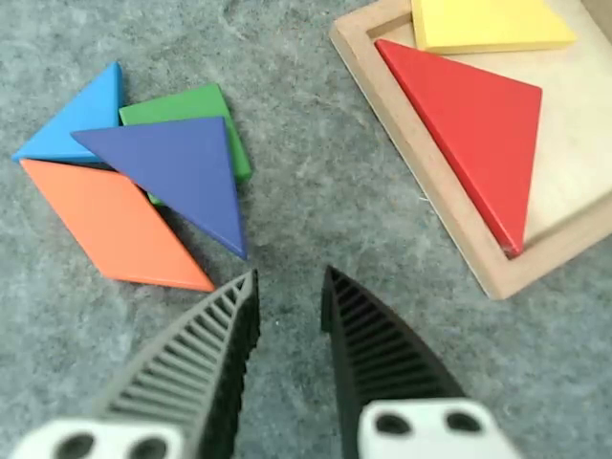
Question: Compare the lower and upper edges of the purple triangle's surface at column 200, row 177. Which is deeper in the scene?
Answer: the upper edge

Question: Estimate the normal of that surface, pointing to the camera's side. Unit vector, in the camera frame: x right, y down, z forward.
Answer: [0.13, -0.21, -0.97]

